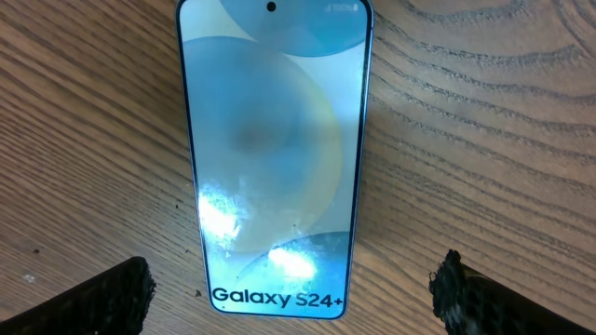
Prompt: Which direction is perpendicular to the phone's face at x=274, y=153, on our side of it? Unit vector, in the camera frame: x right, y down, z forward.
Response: [-0.05, 0.35, -0.94]

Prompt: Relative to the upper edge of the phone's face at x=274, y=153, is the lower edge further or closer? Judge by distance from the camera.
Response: Further

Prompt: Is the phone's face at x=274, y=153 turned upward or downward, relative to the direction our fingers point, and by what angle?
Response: 6 degrees upward

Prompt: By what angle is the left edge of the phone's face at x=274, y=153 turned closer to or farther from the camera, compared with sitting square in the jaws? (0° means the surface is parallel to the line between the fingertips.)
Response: 3 degrees farther from the camera

